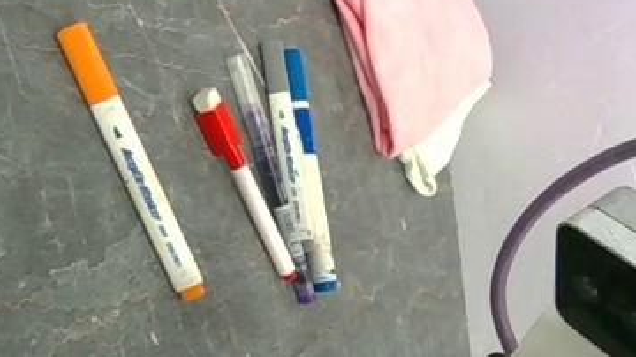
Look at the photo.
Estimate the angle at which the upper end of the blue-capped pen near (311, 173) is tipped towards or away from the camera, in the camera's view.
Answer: 12 degrees away
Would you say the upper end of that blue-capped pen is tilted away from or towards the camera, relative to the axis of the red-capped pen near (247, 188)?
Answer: away
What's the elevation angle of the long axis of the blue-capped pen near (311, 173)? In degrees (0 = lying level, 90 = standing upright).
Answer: 0 degrees
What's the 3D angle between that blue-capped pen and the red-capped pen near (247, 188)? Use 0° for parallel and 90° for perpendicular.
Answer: 38 degrees
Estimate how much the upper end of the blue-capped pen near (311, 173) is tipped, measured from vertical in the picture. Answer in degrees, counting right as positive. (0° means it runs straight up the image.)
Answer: -8
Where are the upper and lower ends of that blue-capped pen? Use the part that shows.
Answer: (294, 47) and (327, 292)
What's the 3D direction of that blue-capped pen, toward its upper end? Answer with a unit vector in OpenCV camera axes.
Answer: x=-0.14, y=-0.97, z=0.19
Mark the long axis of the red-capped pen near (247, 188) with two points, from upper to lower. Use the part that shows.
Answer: (202, 91) and (290, 280)
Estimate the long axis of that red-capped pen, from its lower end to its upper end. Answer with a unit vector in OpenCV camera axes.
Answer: x=-0.35, y=-0.84, z=-0.41
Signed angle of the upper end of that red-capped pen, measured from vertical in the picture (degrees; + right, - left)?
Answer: -25
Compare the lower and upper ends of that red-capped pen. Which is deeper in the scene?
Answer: lower
